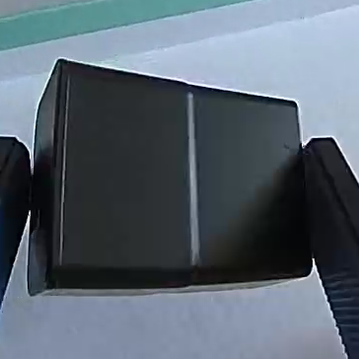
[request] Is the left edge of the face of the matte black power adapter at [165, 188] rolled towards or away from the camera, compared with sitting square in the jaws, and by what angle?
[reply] towards the camera by 15 degrees
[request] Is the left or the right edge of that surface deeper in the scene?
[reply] the right edge
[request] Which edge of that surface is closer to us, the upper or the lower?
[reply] the lower edge
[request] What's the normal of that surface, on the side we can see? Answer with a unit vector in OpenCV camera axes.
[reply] x=0.30, y=-0.22, z=-0.93
